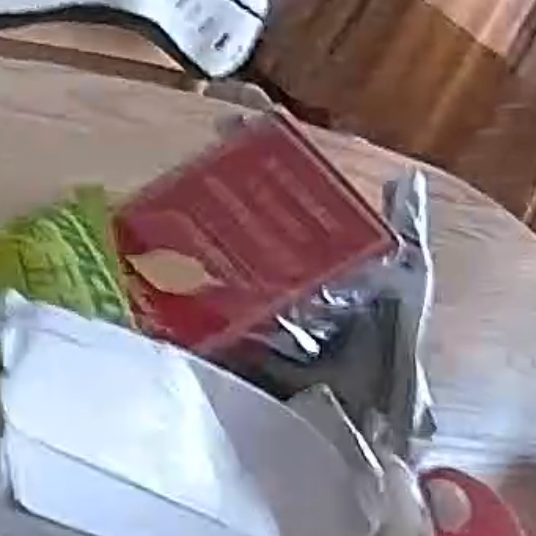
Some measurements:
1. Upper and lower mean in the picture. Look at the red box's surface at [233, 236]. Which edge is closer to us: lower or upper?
The lower edge
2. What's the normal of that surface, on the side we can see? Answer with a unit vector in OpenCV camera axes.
[0.03, -0.55, -0.83]
